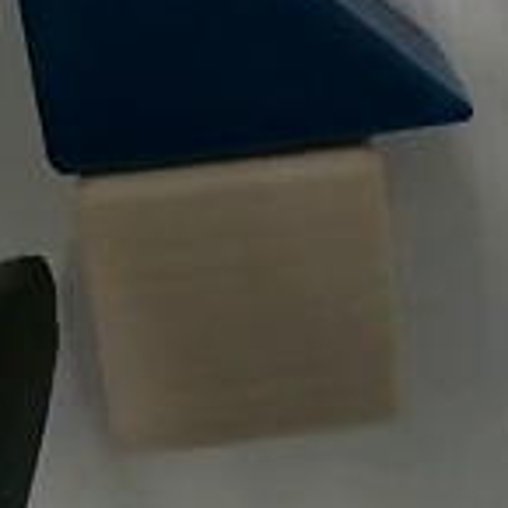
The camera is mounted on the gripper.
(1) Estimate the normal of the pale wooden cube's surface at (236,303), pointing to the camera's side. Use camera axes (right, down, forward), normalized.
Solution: (-0.02, 0.44, -0.90)
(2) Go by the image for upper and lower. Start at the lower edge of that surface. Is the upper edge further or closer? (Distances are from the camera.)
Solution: closer
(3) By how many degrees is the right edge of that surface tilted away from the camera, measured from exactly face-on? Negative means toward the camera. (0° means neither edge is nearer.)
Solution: -2
